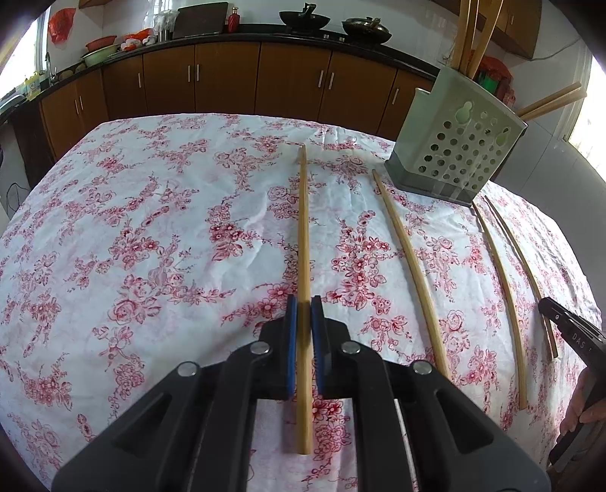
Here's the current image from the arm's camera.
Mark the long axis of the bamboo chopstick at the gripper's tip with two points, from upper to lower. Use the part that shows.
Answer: [303, 145] and [304, 454]
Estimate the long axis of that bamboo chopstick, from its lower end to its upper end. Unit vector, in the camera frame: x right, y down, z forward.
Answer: [0.00, -0.78, 0.63]
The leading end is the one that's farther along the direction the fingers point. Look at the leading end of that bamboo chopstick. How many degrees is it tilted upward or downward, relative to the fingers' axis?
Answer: 36° up.
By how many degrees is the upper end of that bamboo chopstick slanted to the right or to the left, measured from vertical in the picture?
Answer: 0°.
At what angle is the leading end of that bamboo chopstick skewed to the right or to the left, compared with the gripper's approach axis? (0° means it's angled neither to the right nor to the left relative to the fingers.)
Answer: 0°.
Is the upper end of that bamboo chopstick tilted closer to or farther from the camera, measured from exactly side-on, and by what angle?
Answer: 42° farther.
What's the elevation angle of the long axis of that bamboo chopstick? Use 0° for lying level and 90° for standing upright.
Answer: 0°.
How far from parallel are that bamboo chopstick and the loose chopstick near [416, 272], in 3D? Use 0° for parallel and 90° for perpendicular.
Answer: 3°.
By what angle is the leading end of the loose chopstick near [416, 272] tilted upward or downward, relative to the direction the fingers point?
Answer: 37° up.
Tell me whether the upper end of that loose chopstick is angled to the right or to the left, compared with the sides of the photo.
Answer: Left.
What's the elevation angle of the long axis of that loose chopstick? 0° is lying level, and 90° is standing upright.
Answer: 0°.
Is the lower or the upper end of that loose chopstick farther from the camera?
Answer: Upper.
